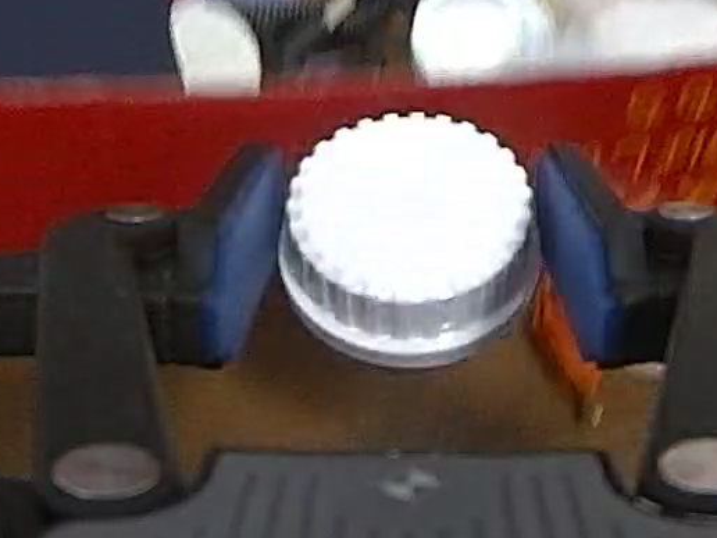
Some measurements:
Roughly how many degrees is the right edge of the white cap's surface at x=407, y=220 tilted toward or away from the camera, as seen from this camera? Toward the camera by 2 deg
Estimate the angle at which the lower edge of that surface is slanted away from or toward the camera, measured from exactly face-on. Toward the camera by 40 deg
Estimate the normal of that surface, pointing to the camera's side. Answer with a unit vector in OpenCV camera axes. (-0.07, -0.60, -0.80)
